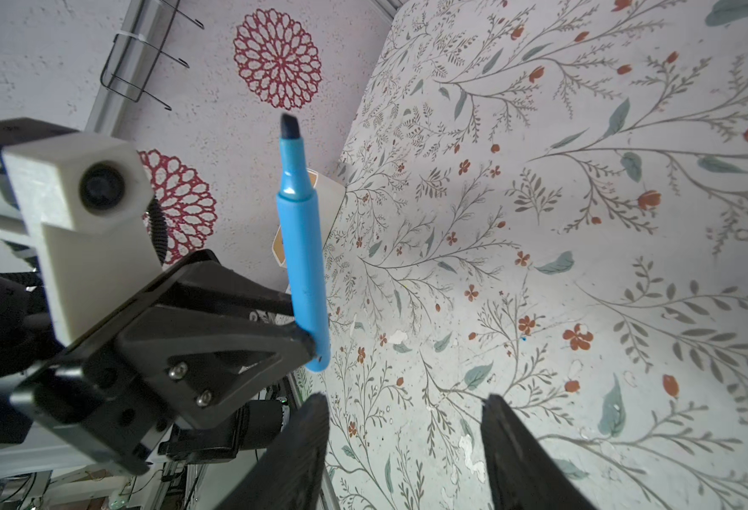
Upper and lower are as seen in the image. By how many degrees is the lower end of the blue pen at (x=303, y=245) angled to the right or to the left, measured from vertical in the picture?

To the right by 7°.

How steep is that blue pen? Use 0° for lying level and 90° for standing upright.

31°.

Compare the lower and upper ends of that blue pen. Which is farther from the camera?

The lower end.

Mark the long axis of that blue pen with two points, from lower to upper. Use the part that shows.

(x=318, y=371) and (x=288, y=113)

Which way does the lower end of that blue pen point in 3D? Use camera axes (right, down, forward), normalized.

x=-0.02, y=0.84, z=0.54

